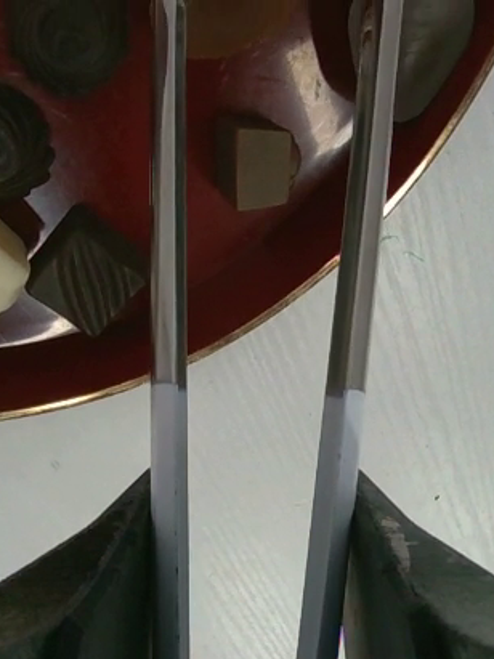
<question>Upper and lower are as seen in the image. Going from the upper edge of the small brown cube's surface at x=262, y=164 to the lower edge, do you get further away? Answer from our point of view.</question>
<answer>yep</answer>
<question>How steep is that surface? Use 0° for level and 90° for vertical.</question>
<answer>10 degrees</answer>
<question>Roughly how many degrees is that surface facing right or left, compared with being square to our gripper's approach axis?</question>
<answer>right by 22 degrees</answer>
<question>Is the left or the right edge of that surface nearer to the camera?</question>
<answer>the left edge</answer>
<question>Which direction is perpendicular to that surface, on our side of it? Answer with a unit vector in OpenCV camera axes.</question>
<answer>x=0.33, y=0.40, z=-0.85</answer>
